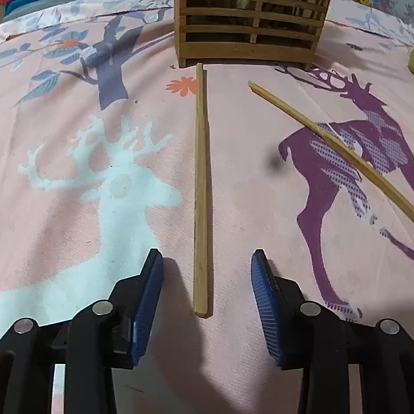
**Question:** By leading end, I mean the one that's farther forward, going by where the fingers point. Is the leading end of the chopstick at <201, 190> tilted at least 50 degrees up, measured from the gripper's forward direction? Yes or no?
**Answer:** no

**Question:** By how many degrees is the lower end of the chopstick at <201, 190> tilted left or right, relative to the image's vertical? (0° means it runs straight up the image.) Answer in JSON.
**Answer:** {"direction": "right", "degrees": 1}

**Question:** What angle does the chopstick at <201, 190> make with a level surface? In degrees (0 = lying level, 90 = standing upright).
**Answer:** 1 degree

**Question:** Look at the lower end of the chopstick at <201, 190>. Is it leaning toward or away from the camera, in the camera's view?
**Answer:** toward

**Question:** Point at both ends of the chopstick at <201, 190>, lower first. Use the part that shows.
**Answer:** <203, 317> and <201, 63>

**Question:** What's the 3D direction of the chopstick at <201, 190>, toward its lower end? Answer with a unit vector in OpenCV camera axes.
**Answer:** x=0.02, y=0.85, z=-0.53

